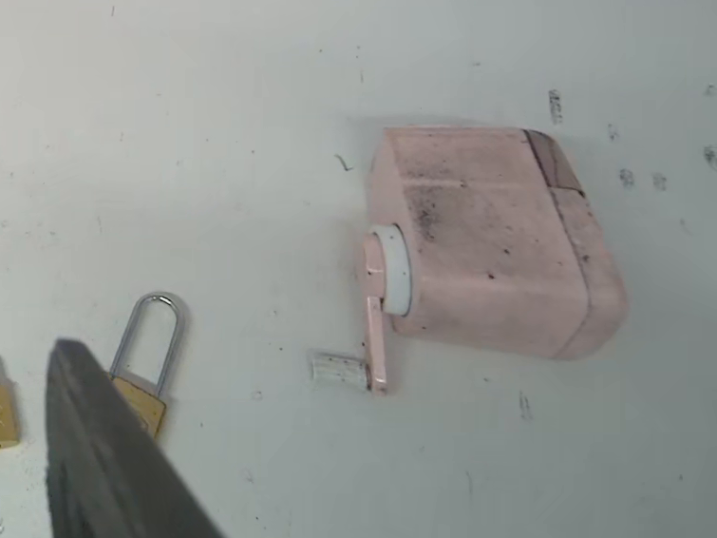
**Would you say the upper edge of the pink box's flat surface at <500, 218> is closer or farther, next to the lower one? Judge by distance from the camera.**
Farther

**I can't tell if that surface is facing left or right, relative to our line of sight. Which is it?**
Right

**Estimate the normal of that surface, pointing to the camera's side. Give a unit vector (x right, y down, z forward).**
x=0.15, y=-0.45, z=-0.88

